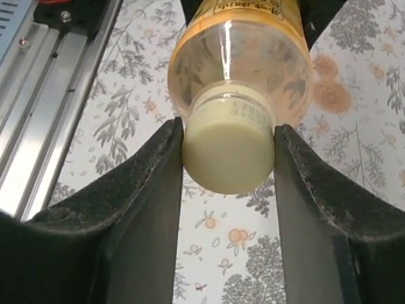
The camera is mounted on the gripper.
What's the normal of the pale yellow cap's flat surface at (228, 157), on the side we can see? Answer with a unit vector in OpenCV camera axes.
[-0.02, 0.56, -0.83]
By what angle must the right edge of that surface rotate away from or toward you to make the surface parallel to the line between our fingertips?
Turn it 3 deg toward me.
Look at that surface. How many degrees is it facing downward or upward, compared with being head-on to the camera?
35 deg downward.
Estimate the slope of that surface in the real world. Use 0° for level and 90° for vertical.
61 deg.
